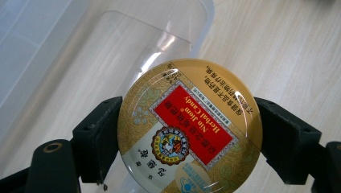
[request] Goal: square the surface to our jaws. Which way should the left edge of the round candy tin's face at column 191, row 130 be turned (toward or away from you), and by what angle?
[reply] turn it toward me by 2 degrees
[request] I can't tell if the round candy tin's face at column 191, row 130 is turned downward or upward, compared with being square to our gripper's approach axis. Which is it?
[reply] up
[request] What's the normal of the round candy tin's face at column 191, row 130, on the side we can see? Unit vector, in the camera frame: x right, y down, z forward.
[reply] (-0.04, -0.07, -1.00)
